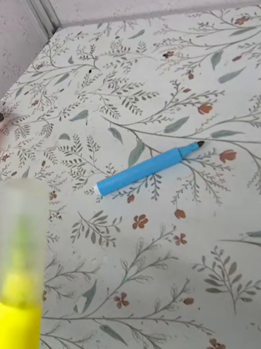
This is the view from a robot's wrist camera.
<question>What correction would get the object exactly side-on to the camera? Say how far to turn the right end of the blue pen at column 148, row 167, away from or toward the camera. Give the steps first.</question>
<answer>Ends: right column 203, row 142; left column 98, row 191
Axis, left to right (right, down, forward): x=0.91, y=-0.41, z=-0.09
Result: turn it away from the camera by 2 degrees</answer>
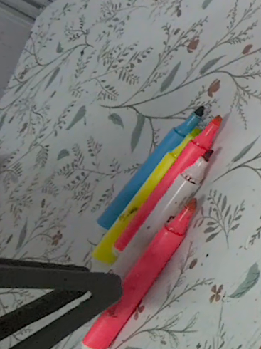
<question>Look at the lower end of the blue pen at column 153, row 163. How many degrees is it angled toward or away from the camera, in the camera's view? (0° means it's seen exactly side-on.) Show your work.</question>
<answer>Ends: lower column 98, row 226; upper column 203, row 106
Axis, upper to lower (right, down, forward): x=-0.54, y=0.74, z=0.40
Result: away by 22 degrees</answer>
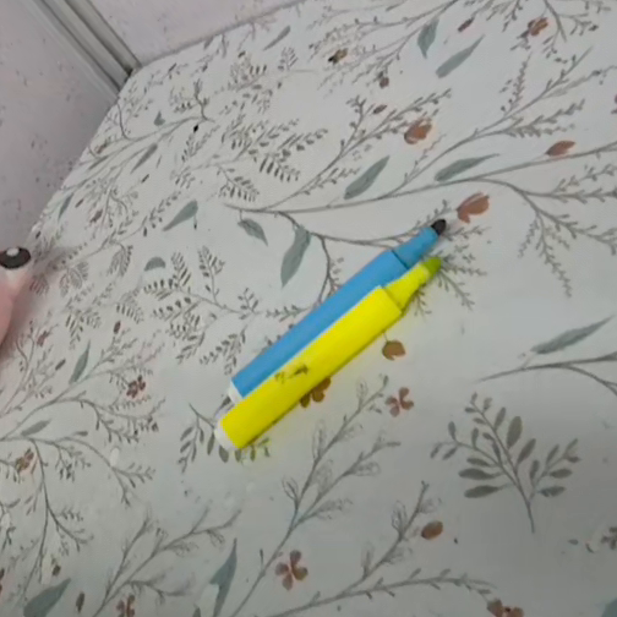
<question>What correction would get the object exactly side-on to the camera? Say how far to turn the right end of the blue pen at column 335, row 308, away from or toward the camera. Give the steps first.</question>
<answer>Ends: right column 445, row 221; left column 230, row 391
Axis, left to right (right, down, forward): x=0.79, y=-0.61, z=-0.03
Result: 0 degrees</answer>
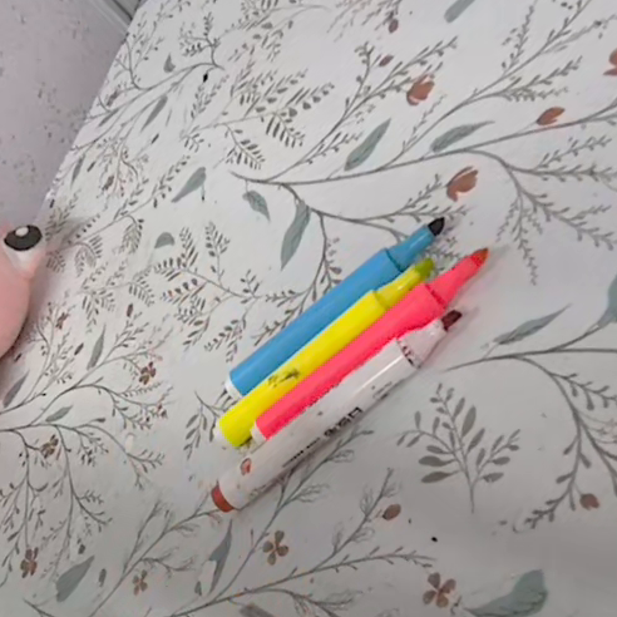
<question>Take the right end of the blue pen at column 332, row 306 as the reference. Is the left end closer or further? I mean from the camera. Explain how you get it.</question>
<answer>Ends: left column 227, row 388; right column 445, row 219
Axis, right to left (right, down, forward): x=-0.79, y=0.57, z=0.22
Result: further</answer>
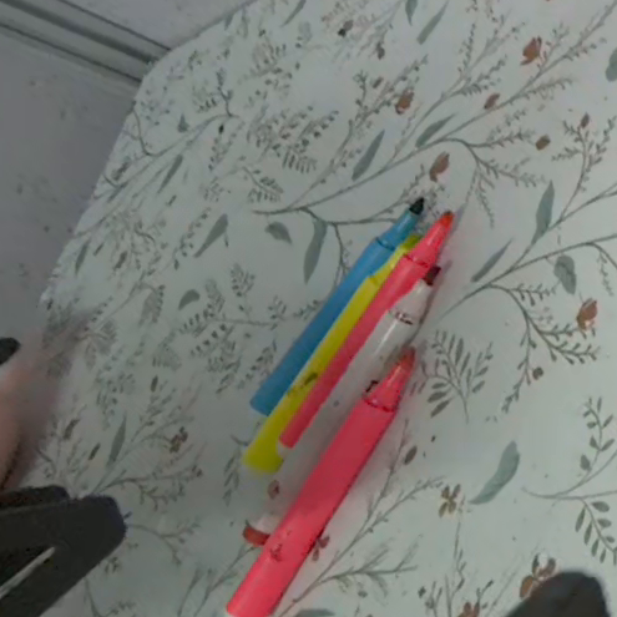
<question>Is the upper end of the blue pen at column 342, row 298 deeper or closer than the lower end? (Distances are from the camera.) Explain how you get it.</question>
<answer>Ends: upper column 421, row 199; lower column 251, row 410
Axis, lower to upper (right, down, forward): x=0.50, y=-0.76, z=-0.41
Result: closer</answer>
